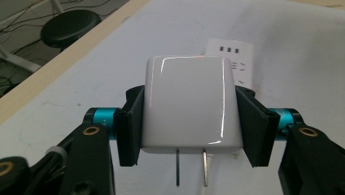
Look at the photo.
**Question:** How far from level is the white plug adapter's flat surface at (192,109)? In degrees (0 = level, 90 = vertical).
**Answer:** 12°

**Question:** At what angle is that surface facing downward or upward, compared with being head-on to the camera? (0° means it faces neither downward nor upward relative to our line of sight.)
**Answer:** upward by 21°

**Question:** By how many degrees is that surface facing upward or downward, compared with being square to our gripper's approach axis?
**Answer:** upward by 42°

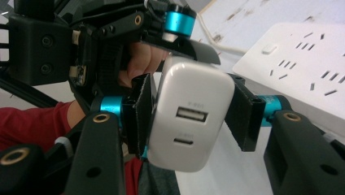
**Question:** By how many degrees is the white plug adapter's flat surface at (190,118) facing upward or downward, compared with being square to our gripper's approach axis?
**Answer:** upward by 1°

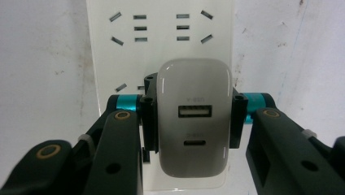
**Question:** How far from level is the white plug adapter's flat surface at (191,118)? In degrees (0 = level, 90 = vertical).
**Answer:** 2°

